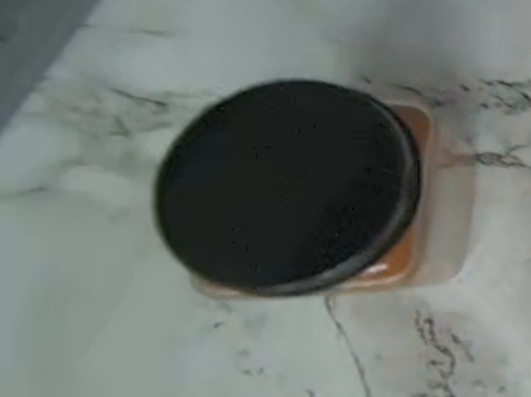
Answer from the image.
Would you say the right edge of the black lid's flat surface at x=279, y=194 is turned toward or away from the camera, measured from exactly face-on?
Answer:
Toward
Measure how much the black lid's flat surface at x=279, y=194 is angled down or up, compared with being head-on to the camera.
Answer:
2° up
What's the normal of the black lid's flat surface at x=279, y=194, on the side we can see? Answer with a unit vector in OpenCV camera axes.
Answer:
(-0.25, -0.03, -0.97)
